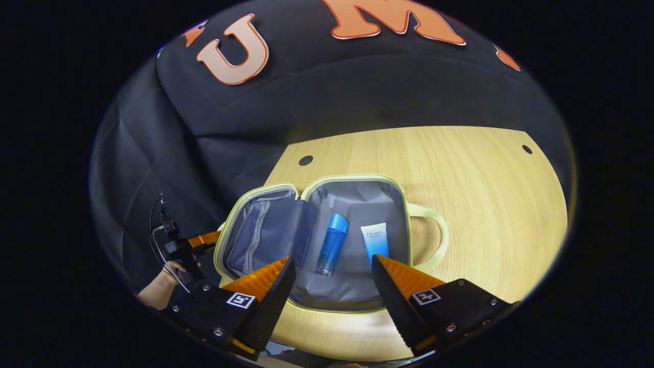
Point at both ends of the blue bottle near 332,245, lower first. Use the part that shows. 322,275 and 342,215
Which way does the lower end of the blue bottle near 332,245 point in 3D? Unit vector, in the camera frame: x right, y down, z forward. x=-0.29, y=0.80, z=-0.52
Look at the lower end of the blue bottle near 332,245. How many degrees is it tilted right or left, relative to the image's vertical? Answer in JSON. {"direction": "left", "degrees": 19}
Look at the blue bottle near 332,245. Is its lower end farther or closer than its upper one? Closer.
